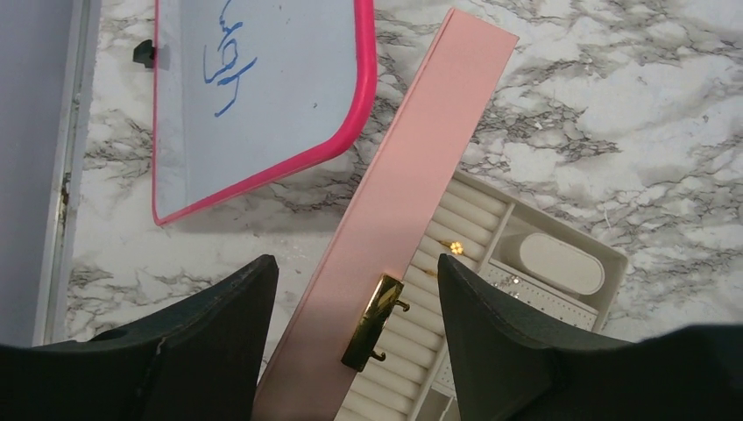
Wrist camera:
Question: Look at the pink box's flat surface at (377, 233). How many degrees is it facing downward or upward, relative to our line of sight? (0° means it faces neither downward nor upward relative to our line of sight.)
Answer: 0 degrees

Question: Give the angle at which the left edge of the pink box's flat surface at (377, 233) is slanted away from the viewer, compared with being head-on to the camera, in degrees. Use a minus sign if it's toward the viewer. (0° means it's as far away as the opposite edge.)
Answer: -6

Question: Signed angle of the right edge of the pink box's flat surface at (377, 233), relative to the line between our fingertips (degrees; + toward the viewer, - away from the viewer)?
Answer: -5

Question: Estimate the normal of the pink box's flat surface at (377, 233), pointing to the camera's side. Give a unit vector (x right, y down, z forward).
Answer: (0.09, -0.05, -0.99)

